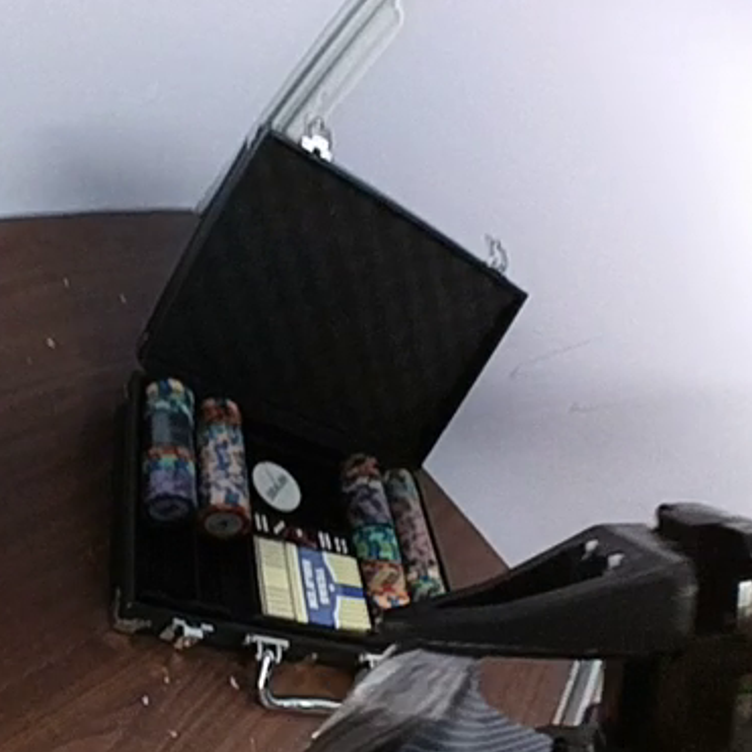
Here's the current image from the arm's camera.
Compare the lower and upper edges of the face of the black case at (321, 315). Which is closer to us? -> The upper edge.
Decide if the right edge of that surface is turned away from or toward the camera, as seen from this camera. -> Away from the camera.
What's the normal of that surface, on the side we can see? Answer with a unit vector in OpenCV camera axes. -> [0.41, 0.40, -0.82]
